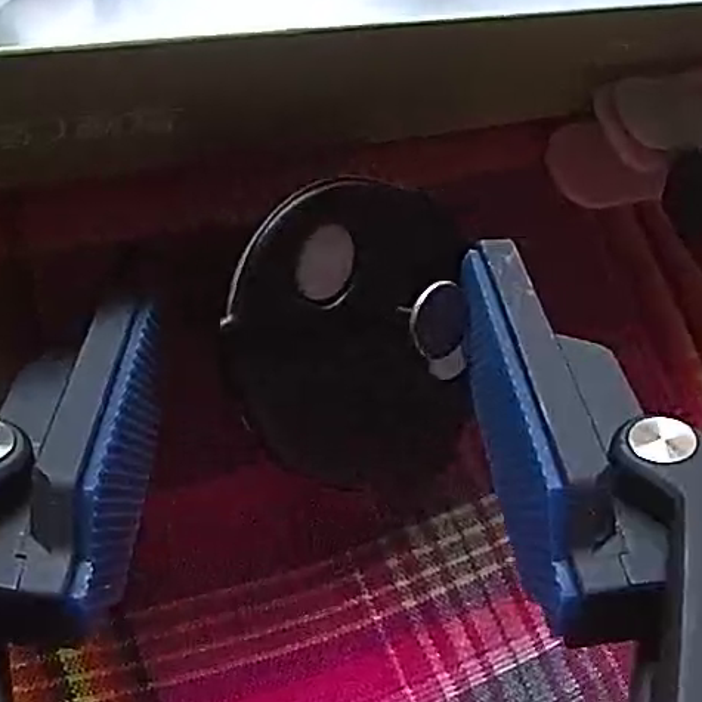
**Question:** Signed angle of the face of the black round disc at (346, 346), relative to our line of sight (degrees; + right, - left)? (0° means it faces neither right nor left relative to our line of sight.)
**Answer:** 23

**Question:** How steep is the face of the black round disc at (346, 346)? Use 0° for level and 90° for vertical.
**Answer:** 26 degrees

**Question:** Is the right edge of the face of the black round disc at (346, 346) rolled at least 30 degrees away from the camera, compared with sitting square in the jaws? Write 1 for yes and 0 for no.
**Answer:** 0

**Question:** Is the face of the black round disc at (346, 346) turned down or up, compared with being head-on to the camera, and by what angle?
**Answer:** 9 degrees down

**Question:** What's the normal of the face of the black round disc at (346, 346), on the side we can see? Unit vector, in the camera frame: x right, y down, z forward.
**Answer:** x=0.39, y=0.14, z=-0.91

